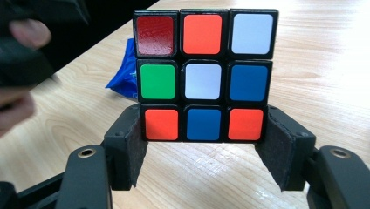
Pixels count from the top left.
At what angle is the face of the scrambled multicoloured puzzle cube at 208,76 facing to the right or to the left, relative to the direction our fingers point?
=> 3 degrees left.
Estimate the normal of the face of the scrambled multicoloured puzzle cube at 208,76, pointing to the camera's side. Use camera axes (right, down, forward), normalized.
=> x=-0.05, y=0.24, z=-0.97
